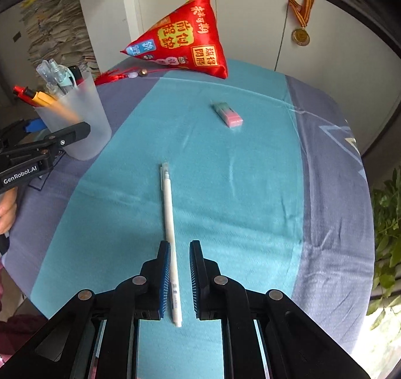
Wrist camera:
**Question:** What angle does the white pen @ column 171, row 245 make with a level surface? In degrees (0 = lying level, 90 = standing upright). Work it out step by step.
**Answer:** Ends: upper column 165, row 162; lower column 179, row 327
Axis, lower to upper (right, down, forward): [-0.15, -0.87, 0.48]
Up: [0.05, -0.48, -0.87]
Result: 0°

